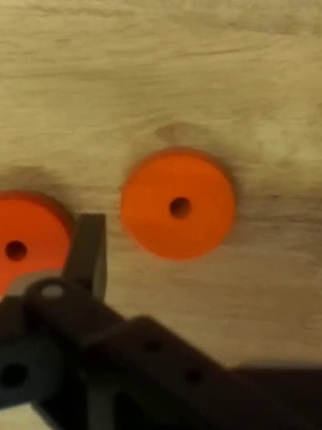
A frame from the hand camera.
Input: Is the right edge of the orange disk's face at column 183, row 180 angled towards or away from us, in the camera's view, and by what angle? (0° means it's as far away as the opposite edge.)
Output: 4° away
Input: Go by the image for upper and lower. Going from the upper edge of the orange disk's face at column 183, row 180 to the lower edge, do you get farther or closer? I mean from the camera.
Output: Farther
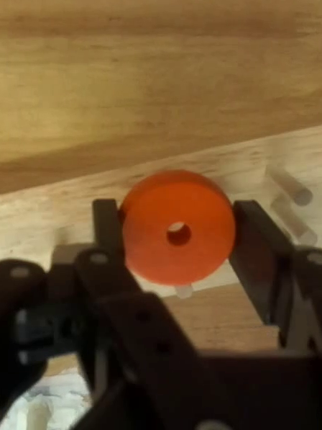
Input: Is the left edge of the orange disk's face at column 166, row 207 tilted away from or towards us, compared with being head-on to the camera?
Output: Towards
